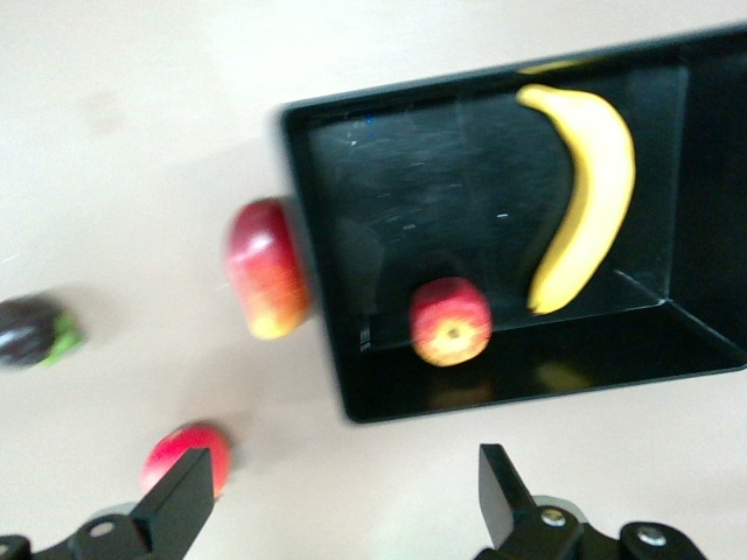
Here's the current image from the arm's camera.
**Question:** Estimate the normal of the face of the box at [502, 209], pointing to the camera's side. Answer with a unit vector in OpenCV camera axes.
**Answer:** [0.00, 0.37, -0.93]

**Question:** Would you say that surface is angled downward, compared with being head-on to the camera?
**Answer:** yes

